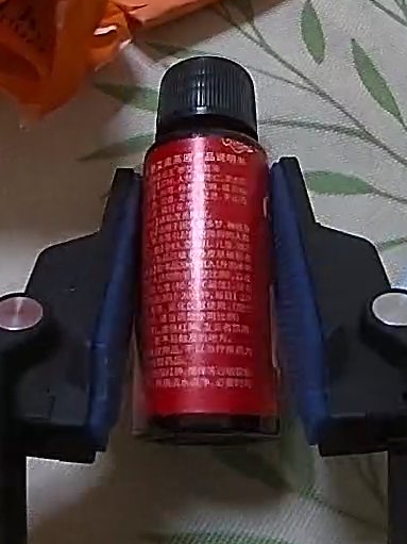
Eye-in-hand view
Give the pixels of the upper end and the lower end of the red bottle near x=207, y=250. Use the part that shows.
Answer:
x=204, y=56 and x=209, y=442
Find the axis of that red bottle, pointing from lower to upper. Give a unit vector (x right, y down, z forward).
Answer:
(-0.01, -0.94, 0.33)
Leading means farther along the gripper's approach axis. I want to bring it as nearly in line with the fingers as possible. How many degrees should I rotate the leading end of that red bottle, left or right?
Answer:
turn it 1 degree right
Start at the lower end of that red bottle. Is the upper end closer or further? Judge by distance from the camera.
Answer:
further
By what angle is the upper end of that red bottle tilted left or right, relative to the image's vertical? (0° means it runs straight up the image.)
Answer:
1 degree left
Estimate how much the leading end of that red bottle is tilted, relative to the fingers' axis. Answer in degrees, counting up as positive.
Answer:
34
